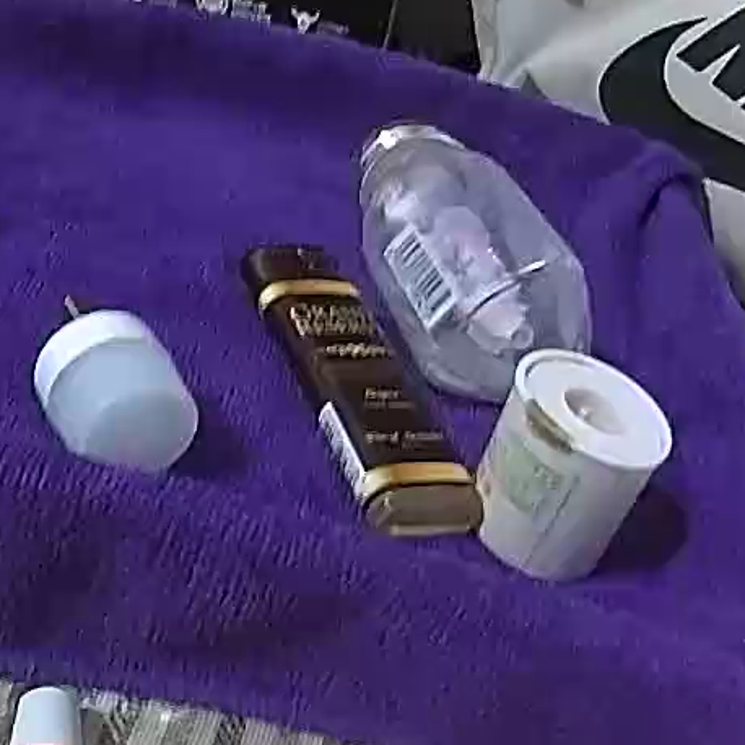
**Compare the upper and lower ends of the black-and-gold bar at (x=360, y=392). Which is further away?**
the upper end

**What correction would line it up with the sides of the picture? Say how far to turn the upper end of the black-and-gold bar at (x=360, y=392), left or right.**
turn it 29° right

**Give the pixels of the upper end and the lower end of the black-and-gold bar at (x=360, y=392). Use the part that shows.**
(x=270, y=238) and (x=442, y=550)

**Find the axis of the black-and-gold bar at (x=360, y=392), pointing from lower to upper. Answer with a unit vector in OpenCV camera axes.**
[-0.36, -0.64, 0.68]

